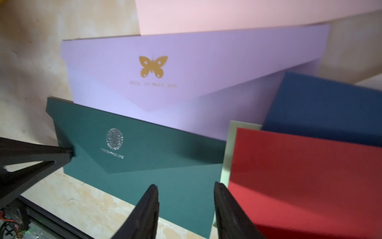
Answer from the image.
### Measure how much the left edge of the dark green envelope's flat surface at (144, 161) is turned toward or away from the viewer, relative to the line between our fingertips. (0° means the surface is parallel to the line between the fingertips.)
17° away from the viewer.

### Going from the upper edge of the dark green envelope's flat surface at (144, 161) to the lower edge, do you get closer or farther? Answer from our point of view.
Farther.

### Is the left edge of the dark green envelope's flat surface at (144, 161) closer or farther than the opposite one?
Farther.

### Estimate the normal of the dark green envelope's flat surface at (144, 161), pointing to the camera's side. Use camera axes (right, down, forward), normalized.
(-0.28, 0.29, -0.92)

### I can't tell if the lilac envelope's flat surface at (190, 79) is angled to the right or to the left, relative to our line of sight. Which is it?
To the left.

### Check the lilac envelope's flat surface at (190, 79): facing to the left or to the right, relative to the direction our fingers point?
To the left.

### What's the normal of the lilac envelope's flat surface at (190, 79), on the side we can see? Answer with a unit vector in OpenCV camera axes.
(-0.28, 0.29, -0.92)

